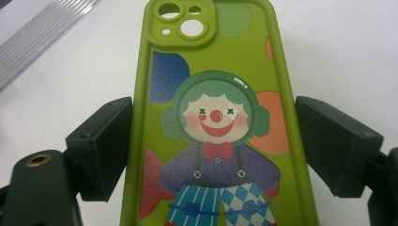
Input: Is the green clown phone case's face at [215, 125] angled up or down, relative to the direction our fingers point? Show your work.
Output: Normal (right, down, forward): x=-0.01, y=-0.36, z=-0.93
Fingers: x=-0.01, y=-0.31, z=0.95
Result: Up
